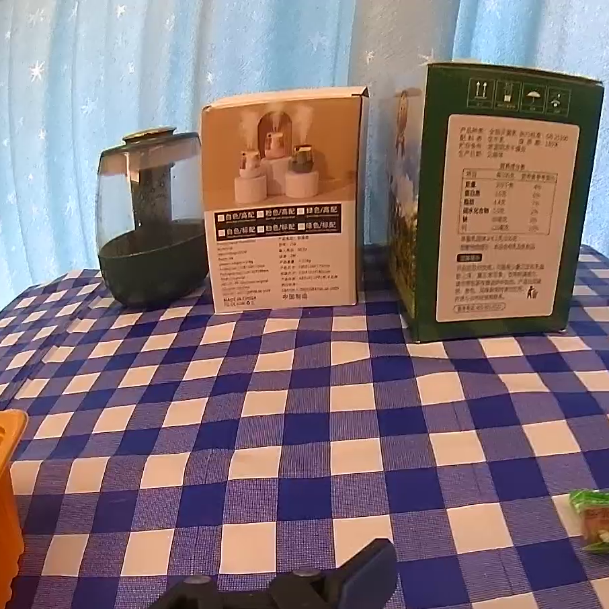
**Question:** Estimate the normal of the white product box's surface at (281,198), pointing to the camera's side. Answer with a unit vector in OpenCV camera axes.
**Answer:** [-0.15, 0.38, -0.91]

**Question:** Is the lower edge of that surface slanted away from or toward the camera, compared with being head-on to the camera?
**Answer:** away

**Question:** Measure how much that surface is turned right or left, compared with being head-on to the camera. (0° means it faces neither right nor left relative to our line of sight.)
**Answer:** left by 12°

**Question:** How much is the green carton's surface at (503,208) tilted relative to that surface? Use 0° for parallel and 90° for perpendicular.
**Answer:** 8°

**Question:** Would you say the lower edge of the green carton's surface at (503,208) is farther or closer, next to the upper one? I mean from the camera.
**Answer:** farther

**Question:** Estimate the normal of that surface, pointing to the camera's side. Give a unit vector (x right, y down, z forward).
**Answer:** [-0.01, 0.39, -0.92]

